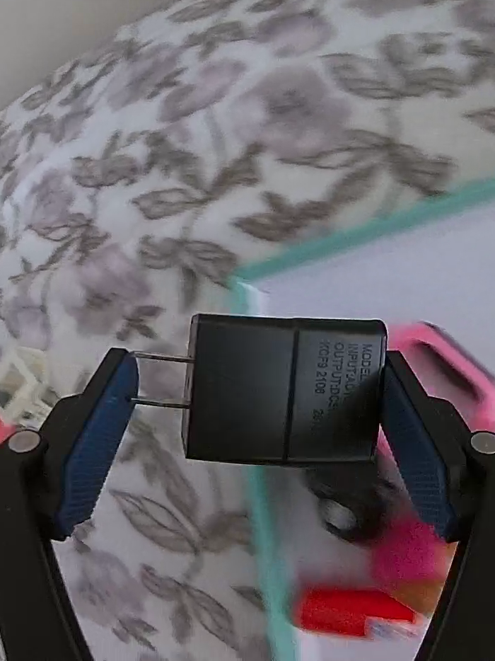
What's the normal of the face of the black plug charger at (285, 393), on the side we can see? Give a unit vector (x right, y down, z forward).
(0.12, 0.00, -0.99)

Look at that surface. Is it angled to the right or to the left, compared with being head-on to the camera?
to the right

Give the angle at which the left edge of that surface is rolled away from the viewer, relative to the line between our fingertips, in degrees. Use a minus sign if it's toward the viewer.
-7

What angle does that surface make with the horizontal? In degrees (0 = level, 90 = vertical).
35°

